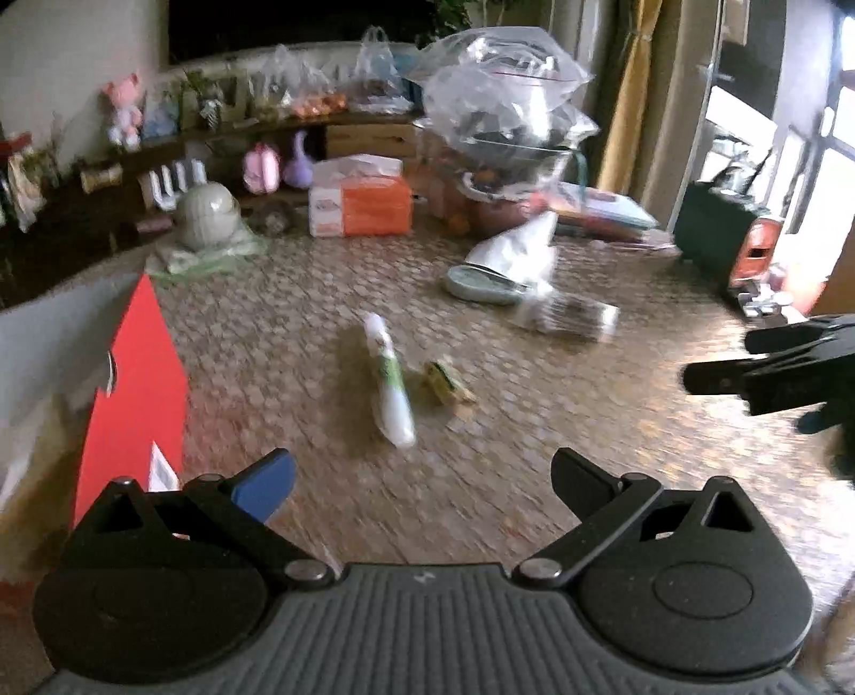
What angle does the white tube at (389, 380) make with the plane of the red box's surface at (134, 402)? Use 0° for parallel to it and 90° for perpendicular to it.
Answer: 8°
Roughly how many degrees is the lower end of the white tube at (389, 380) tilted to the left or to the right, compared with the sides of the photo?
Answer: Right by 10°
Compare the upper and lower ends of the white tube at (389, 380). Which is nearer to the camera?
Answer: Lower
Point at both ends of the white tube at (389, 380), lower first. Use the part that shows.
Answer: (402, 449) and (377, 311)
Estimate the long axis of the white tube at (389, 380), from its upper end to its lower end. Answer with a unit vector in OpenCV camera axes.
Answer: (0.19, 0.66, -0.73)
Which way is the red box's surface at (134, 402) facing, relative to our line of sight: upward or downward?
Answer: Up
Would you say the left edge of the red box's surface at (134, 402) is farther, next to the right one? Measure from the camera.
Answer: No
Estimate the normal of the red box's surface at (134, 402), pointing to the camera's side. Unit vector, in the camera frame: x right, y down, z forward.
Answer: (0.94, -0.17, 0.30)
